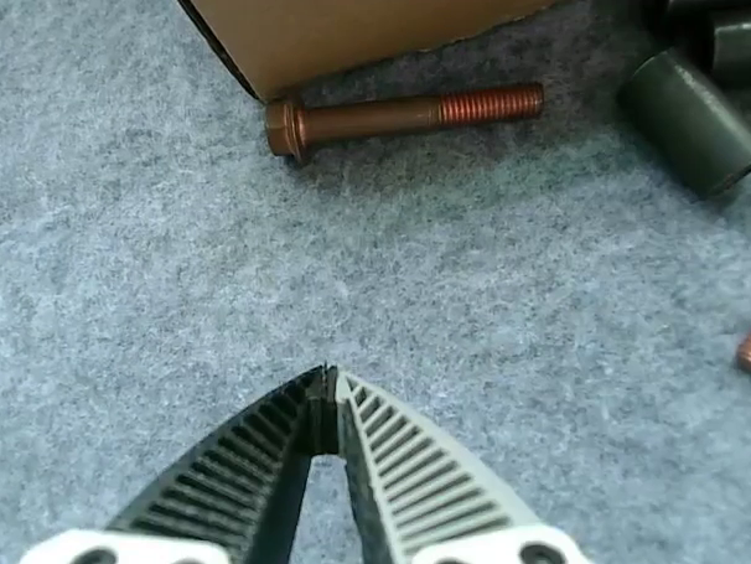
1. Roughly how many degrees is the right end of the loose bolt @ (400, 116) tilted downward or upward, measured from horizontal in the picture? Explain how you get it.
Ends: right (543, 98); left (266, 132)
Result: upward by 7°
